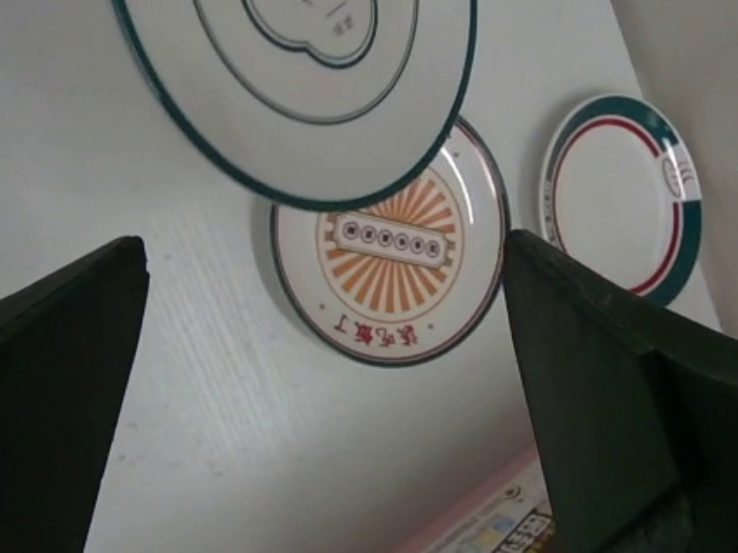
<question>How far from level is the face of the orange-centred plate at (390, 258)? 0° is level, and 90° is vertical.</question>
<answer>0°</answer>
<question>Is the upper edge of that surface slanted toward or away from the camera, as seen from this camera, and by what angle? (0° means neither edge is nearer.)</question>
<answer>2° toward the camera</answer>
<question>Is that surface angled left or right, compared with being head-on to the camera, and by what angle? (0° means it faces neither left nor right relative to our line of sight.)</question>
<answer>30° right</answer>
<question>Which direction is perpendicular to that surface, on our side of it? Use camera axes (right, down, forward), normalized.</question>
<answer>x=0.47, y=0.05, z=-0.88</answer>
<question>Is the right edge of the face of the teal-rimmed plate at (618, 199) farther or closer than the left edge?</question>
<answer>farther</answer>
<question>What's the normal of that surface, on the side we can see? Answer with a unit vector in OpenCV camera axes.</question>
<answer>x=0.44, y=0.06, z=-0.90</answer>
